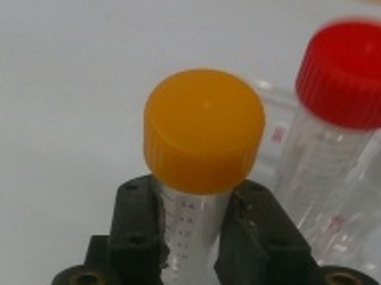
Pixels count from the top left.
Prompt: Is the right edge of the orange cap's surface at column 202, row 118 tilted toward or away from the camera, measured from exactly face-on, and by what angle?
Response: 5° away

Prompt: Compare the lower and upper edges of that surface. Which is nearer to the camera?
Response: lower

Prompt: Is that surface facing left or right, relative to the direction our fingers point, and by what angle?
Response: 3° left

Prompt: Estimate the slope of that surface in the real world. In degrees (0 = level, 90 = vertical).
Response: 6°

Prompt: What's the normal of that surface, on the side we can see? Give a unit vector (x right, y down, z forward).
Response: x=0.05, y=-0.54, z=-0.84

